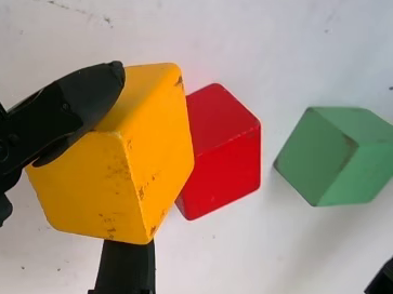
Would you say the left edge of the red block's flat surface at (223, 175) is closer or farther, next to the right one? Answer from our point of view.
closer
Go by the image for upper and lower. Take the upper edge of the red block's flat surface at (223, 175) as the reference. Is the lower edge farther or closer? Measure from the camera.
farther
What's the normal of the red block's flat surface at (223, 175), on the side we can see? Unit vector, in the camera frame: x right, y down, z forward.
[0.48, 0.56, -0.67]
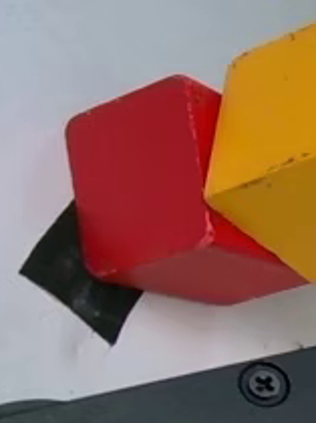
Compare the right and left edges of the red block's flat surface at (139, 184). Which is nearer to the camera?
right
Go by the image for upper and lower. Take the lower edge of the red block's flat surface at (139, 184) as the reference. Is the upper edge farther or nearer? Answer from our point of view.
farther
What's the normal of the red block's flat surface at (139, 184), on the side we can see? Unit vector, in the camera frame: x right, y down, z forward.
[-0.75, -0.18, -0.64]
